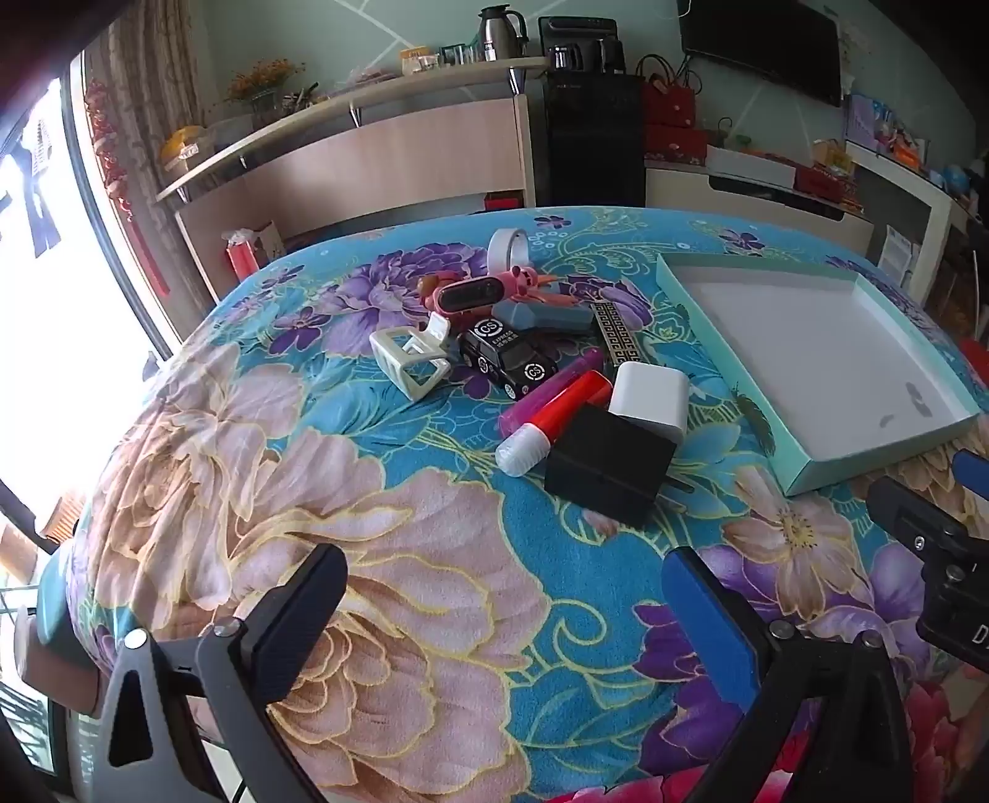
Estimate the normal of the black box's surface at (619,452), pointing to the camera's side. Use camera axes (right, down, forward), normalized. (-0.04, -0.71, -0.71)
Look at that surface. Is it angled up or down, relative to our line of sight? up
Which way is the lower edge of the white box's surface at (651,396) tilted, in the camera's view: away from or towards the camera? towards
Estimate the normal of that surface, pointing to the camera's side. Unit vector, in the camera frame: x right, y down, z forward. (-0.16, -0.67, -0.72)
